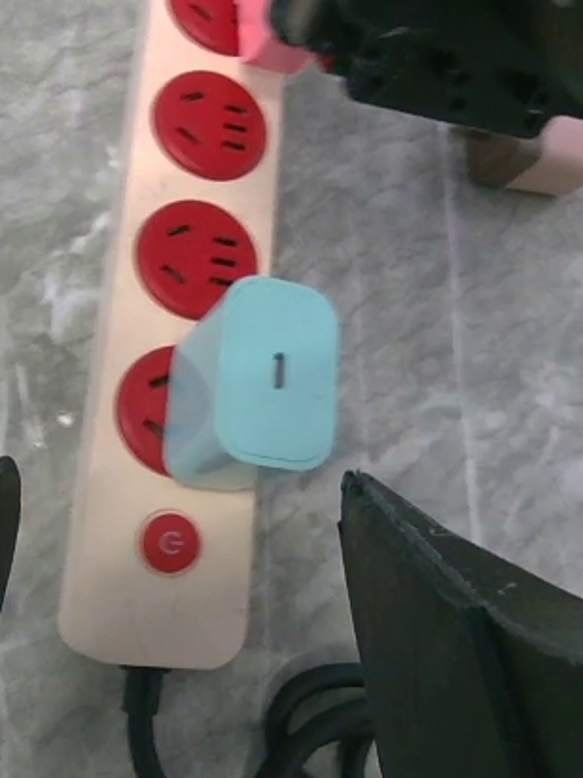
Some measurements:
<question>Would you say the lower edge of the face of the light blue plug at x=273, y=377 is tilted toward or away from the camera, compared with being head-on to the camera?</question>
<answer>toward</answer>
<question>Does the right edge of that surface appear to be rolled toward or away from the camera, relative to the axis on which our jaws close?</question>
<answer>away</answer>
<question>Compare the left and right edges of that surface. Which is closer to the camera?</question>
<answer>left</answer>
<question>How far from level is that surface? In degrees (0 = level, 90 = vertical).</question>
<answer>2°</answer>
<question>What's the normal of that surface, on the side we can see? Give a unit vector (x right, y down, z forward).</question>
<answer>(0.35, -0.23, -0.91)</answer>
